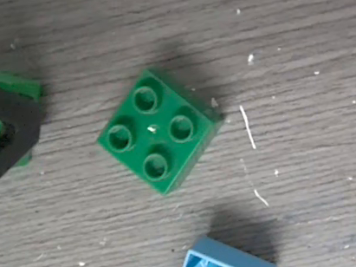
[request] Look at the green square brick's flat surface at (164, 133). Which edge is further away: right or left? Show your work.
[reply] Normal (right, down, forward): (-0.36, 0.06, -0.93)
Result: The left edge.
